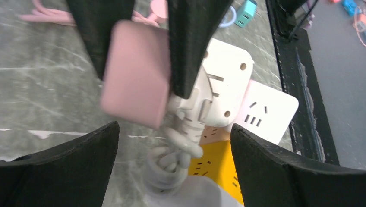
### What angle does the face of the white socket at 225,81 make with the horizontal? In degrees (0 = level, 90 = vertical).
36 deg

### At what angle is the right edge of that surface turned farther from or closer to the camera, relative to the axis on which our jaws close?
farther by 19 deg

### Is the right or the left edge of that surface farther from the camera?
right

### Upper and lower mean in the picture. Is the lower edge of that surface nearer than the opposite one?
no

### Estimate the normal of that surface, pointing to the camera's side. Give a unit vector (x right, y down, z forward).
x=0.32, y=0.31, z=-0.89

